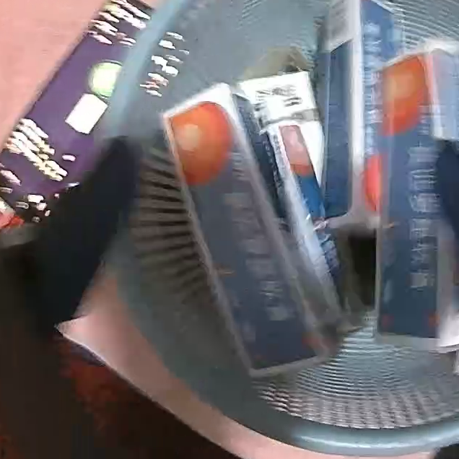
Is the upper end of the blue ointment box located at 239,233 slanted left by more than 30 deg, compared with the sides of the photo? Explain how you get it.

Ends: upper 196,90; lower 290,371
Result: no

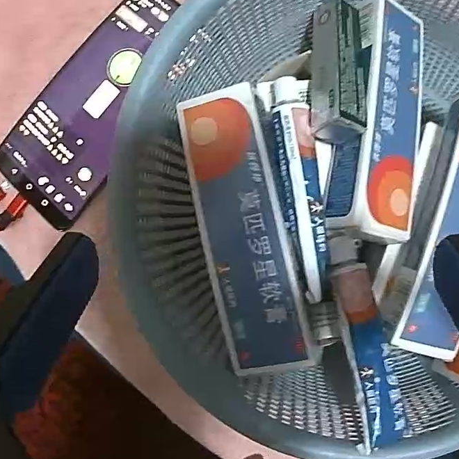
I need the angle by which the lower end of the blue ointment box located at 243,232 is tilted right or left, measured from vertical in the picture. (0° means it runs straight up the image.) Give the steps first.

Ends: lower 276,374; upper 214,88
Result: 12 deg right

